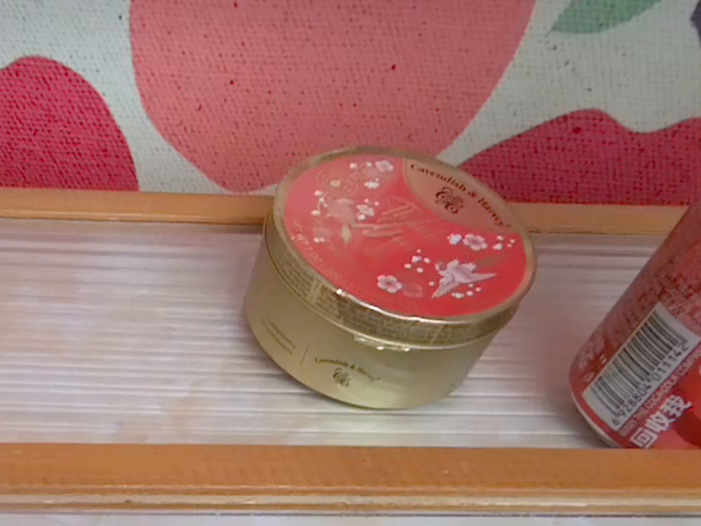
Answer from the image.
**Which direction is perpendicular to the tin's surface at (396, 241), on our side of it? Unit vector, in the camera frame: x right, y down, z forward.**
x=0.31, y=-0.79, z=-0.53

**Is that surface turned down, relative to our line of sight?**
No

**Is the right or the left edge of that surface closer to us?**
Left

